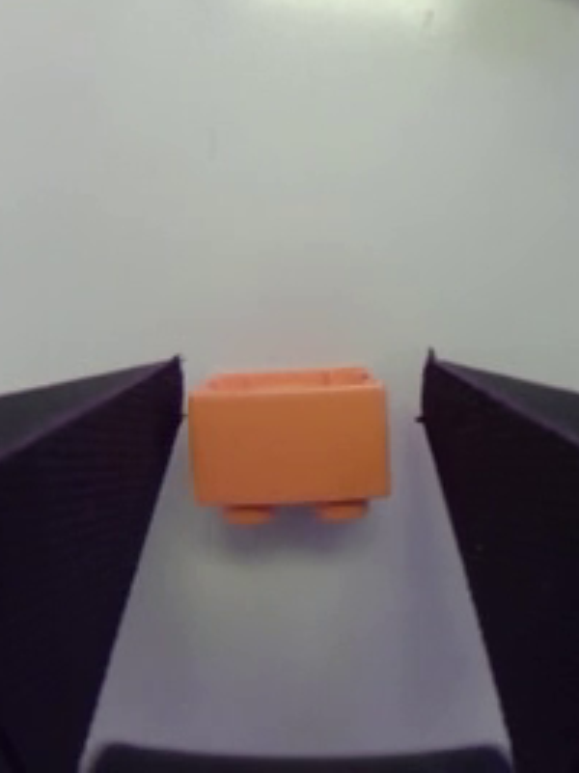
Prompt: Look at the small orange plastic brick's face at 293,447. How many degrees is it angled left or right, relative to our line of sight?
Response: 2 degrees left

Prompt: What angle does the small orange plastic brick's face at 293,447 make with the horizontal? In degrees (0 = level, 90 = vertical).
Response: 2 degrees

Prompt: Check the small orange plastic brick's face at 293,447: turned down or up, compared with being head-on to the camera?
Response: Down

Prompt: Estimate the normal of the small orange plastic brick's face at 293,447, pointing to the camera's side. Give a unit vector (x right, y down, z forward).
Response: x=-0.05, y=0.14, z=-0.99

